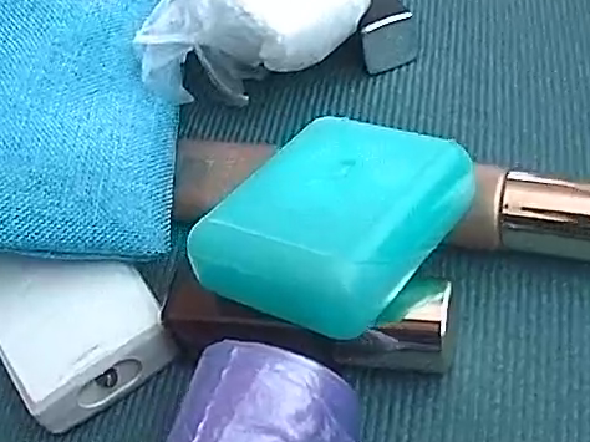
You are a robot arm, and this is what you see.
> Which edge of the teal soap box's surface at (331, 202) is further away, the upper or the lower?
Upper.
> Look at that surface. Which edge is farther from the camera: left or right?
Left.
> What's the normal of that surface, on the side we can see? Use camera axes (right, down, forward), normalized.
[-0.19, -0.75, -0.63]
